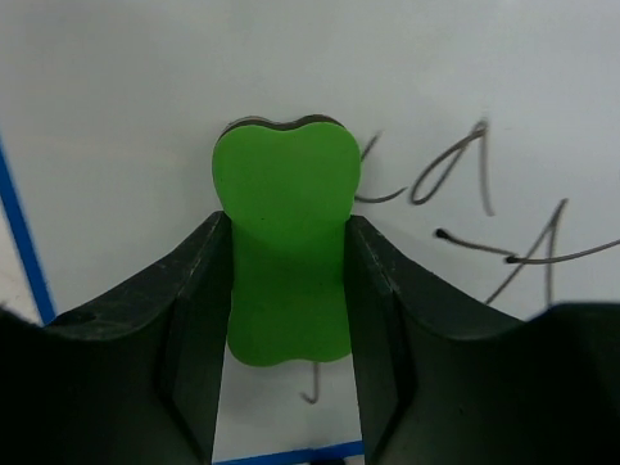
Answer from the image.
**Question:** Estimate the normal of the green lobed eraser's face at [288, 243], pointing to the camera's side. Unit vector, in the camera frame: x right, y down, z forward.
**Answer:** [0.07, 0.32, -0.95]

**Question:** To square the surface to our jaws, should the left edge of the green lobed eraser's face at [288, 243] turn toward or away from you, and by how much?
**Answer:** turn it 2 deg away from me

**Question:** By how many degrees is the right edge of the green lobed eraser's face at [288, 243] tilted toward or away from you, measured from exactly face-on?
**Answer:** 2 deg away

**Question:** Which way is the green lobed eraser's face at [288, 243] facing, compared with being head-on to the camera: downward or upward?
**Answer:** down

